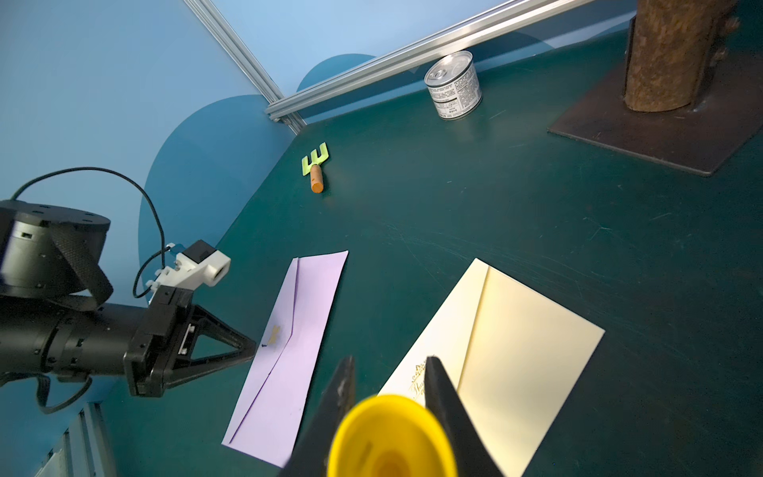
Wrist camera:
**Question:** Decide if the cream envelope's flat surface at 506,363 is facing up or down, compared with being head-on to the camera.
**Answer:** up

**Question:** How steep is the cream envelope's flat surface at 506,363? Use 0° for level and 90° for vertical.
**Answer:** 1°

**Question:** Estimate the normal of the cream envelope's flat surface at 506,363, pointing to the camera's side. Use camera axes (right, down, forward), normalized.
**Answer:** x=-0.47, y=-0.57, z=-0.68

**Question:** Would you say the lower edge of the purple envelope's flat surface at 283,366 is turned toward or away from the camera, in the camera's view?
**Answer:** toward

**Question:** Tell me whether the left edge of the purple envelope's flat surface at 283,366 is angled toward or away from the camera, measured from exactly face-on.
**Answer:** away

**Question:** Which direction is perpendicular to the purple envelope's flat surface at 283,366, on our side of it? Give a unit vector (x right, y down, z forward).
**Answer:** x=-0.48, y=-0.56, z=-0.67

